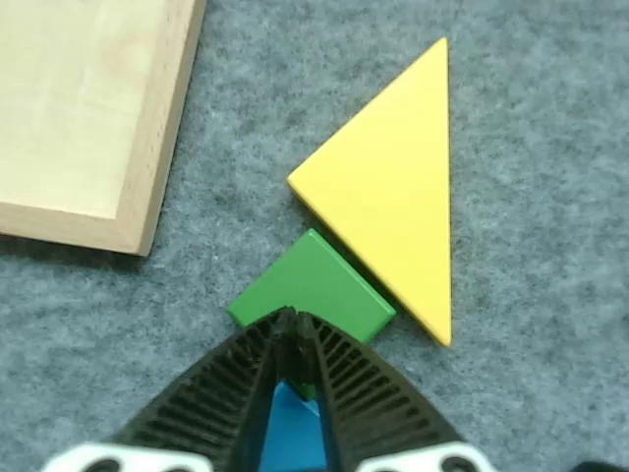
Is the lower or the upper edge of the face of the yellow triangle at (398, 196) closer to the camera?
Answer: the lower edge
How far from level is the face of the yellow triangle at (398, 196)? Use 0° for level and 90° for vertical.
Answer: 1 degree
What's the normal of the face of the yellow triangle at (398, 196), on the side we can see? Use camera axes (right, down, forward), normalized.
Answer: x=-0.08, y=-0.17, z=-0.98
